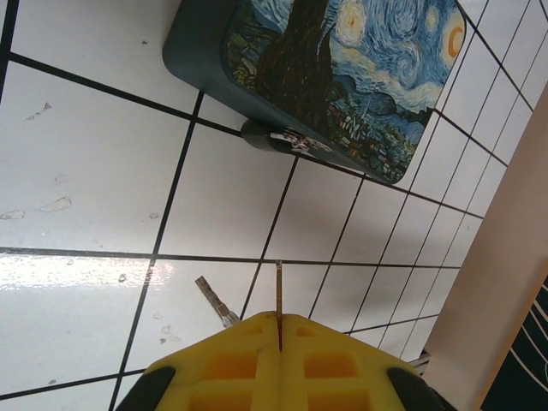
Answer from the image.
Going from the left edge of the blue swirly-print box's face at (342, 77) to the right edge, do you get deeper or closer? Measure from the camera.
deeper
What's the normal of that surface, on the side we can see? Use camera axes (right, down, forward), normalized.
x=0.60, y=0.31, z=-0.73
